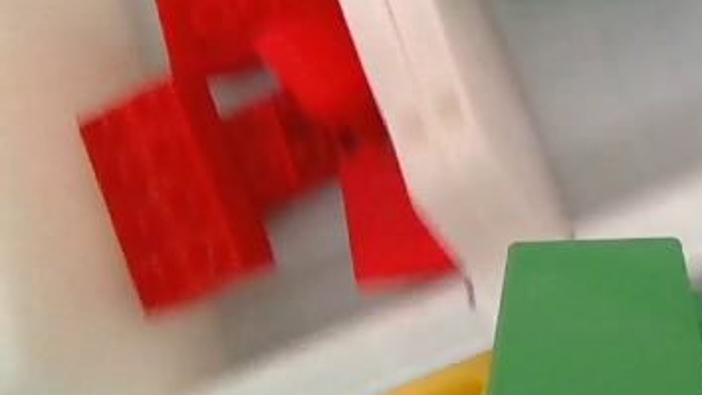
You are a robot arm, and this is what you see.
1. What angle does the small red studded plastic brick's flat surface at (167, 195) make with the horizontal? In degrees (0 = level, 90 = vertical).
3°.
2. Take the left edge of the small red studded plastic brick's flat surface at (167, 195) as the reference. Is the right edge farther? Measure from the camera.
No.
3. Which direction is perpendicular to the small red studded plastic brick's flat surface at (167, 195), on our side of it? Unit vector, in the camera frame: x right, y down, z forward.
[-0.40, -0.01, -0.92]
